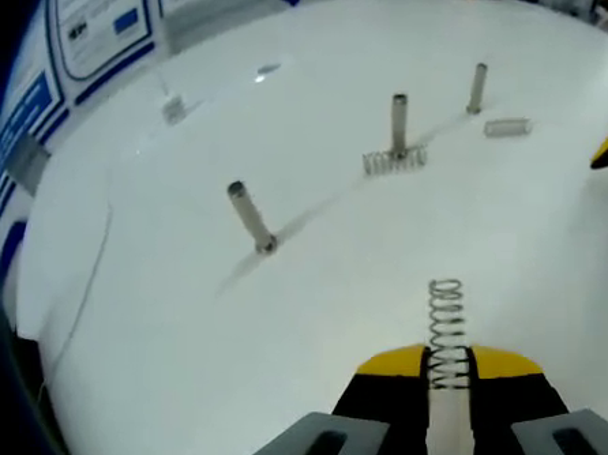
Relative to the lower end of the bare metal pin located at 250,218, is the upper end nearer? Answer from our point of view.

yes

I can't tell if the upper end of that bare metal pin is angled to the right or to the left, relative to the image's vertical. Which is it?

to the left

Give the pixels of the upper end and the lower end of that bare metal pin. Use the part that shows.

232,183 and 271,252

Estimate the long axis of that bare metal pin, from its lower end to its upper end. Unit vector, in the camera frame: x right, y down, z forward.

(-0.24, -0.58, -0.78)

